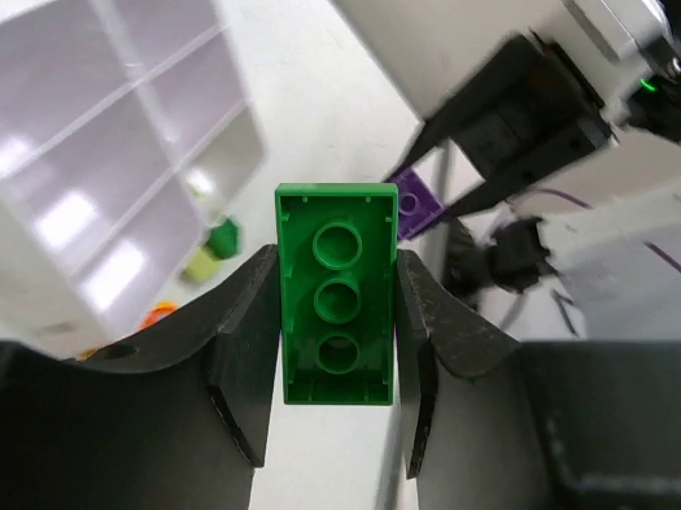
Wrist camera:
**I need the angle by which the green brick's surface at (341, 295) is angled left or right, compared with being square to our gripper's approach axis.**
1° left

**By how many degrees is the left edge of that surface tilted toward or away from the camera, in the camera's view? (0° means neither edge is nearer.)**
3° away from the camera

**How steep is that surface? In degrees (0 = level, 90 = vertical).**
63°

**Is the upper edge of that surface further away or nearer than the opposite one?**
Nearer

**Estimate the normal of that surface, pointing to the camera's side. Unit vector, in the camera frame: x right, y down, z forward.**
x=-0.05, y=0.32, z=-0.95

